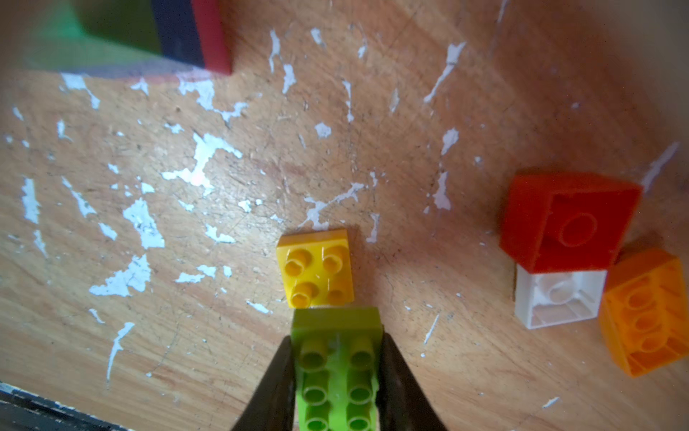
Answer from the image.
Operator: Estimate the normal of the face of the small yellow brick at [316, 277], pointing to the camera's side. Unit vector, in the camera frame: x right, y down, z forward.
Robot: (0.04, 0.29, -0.95)
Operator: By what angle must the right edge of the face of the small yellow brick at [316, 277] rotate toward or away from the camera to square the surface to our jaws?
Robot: turn it toward the camera by 1°
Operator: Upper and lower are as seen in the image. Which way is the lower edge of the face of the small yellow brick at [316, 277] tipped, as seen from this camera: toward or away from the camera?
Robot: away from the camera
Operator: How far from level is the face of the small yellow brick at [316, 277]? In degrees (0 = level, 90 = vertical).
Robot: 6°
